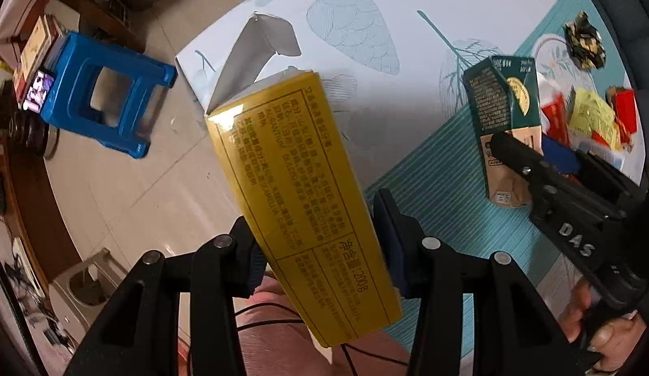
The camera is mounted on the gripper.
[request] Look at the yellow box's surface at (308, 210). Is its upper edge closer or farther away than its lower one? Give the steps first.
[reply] Normal (right, down, forward): [0.05, 0.27, -0.96]
Result: closer
